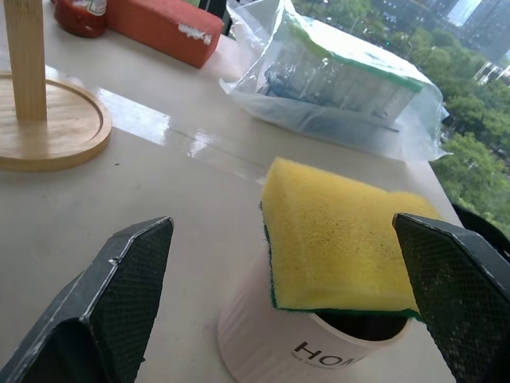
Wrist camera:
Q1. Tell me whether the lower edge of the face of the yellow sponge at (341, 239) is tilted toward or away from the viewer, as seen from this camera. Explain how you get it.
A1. Normal (right, down, forward): x=0.27, y=-0.63, z=-0.73
Result: toward the viewer

